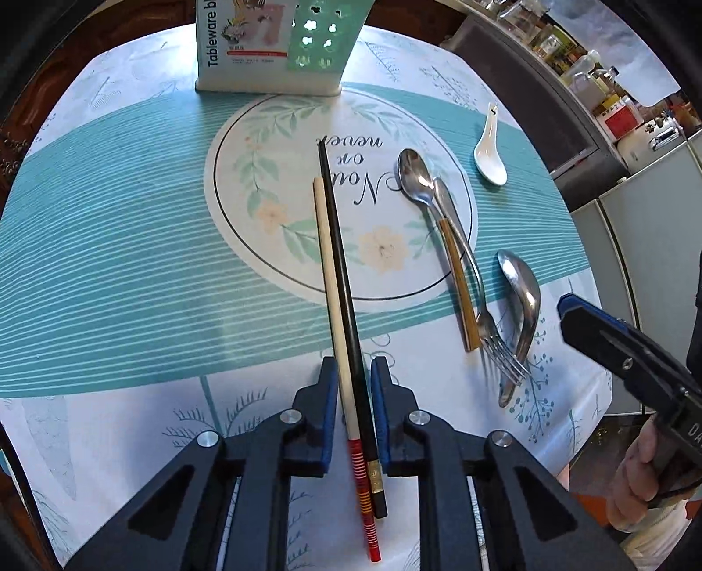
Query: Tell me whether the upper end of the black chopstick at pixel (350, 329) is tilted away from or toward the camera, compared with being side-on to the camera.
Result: away from the camera
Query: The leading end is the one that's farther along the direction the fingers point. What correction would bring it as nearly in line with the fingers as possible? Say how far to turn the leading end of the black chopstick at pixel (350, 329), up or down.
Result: turn it 62 deg down
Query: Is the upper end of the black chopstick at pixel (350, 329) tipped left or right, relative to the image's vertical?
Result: left
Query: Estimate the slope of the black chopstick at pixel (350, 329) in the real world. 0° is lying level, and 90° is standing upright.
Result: 1 deg
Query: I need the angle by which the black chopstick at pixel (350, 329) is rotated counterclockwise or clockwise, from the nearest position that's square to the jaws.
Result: 10 deg counterclockwise
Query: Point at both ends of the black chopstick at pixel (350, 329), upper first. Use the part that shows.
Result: (321, 138) and (381, 518)
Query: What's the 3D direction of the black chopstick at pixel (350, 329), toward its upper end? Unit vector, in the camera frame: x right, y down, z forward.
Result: x=-0.16, y=-0.95, z=0.26
